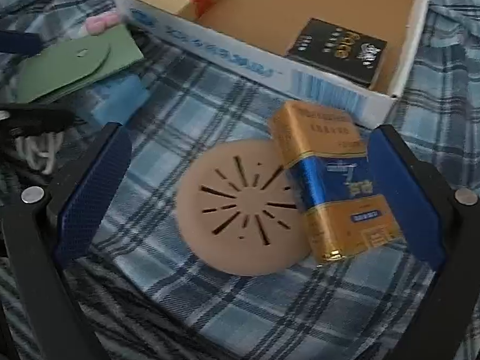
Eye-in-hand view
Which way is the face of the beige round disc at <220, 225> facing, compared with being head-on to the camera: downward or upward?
Up

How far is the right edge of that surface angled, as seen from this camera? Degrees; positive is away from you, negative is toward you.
-6

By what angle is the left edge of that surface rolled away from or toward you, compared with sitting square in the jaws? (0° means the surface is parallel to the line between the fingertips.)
Away by 2 degrees

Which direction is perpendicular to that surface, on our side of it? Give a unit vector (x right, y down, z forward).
[-0.04, -0.40, -0.92]

